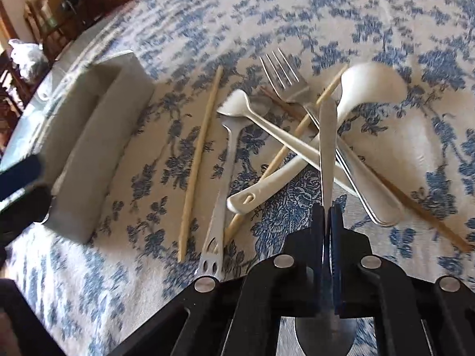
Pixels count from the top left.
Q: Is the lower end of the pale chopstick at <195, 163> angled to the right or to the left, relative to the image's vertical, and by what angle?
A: 12 degrees left.
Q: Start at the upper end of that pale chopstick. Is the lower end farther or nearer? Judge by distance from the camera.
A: Nearer.
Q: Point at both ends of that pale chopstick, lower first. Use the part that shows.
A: <181, 262> and <223, 66>
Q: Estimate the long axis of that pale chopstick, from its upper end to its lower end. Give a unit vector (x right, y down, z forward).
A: x=-0.11, y=0.89, z=-0.44
